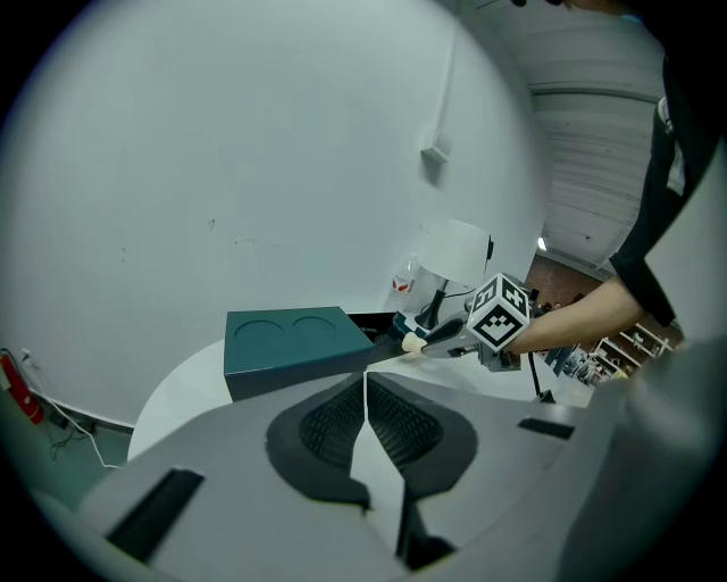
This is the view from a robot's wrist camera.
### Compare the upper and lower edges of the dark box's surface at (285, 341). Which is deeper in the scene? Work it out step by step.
Normal (right, down, forward): [0.27, -0.90, -0.35]
Result: upper

